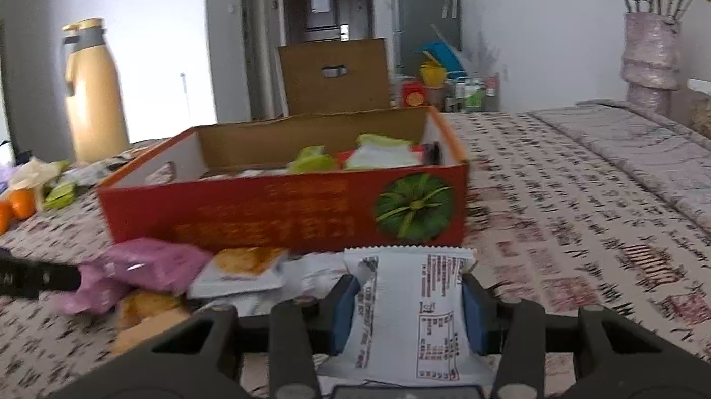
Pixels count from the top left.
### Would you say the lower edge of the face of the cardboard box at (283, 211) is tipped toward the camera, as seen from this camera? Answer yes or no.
no

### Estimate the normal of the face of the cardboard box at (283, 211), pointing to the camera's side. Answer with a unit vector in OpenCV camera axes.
[-0.06, 0.46, -0.89]

